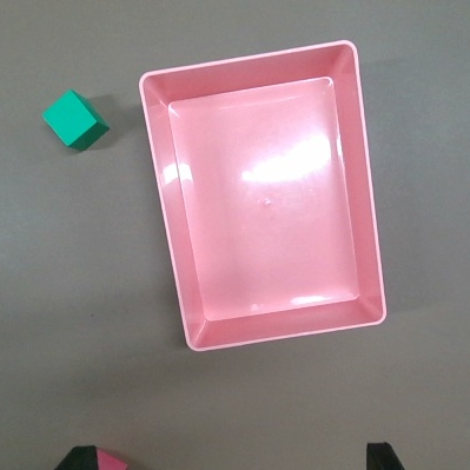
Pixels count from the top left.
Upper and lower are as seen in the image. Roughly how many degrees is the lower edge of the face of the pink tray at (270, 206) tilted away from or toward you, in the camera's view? 1 degree away
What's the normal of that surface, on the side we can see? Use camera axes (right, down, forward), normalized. x=-0.07, y=0.08, z=-0.99
